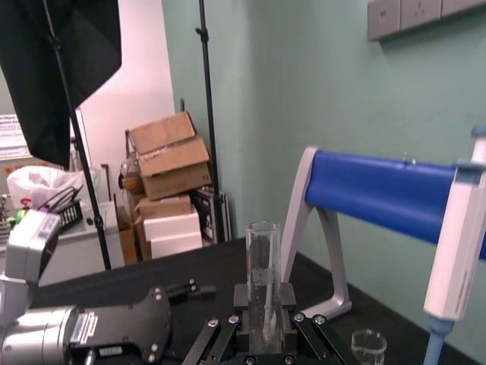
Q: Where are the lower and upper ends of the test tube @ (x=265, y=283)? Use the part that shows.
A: (x=266, y=353) and (x=263, y=221)
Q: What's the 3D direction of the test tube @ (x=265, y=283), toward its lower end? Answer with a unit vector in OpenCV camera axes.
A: (0.03, 1.00, 0.04)
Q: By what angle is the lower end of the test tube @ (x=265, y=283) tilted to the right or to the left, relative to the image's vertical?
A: 1 deg to the right
